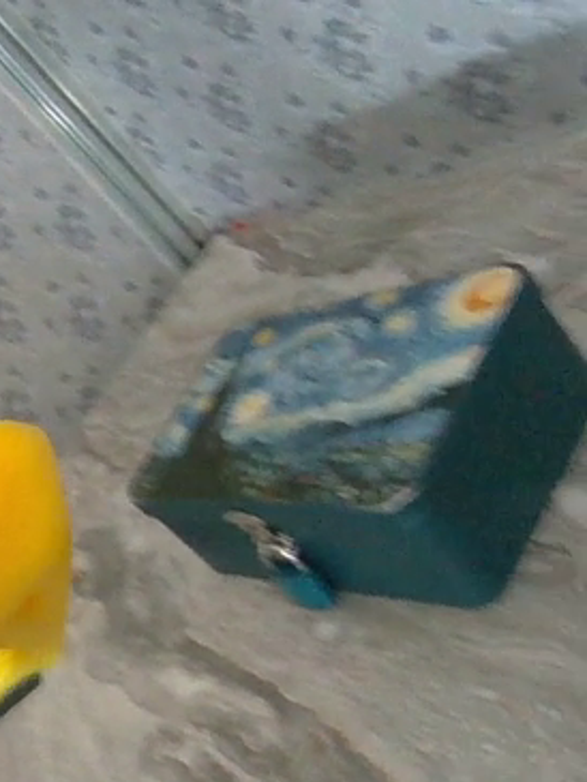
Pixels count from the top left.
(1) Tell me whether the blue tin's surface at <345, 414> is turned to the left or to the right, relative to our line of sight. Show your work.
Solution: Normal (right, down, forward): x=-0.55, y=-0.62, z=-0.55
Result: To the left.
